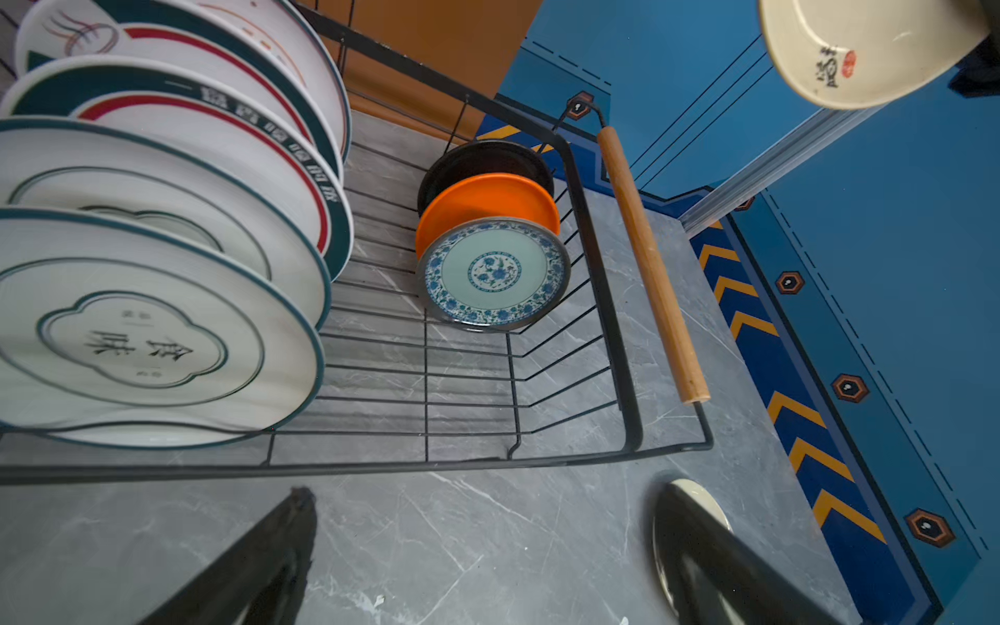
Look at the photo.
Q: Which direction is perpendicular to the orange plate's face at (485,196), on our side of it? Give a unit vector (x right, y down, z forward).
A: [0.22, 0.65, -0.73]
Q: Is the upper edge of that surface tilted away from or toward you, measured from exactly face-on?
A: toward me
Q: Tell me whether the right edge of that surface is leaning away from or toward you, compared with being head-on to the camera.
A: away from me
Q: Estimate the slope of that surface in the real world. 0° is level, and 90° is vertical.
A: 68°
